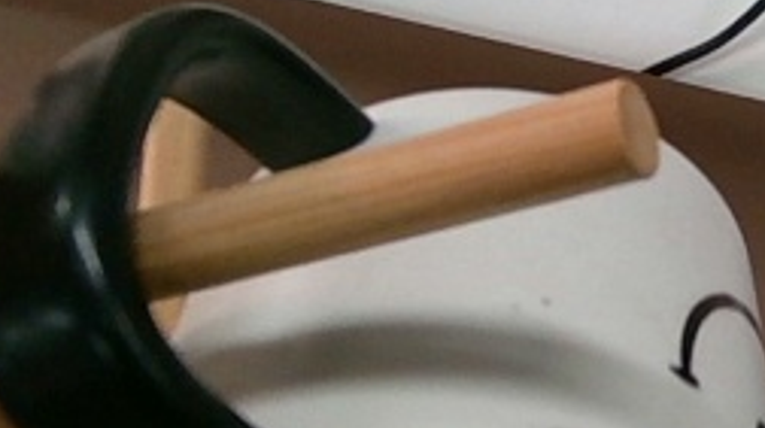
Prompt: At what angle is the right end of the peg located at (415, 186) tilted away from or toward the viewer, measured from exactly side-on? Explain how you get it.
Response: Ends: right (656, 120); left (137, 263)
Axis, left to right (right, down, forward): [0.80, -0.22, -0.56]
Result: toward by 34°

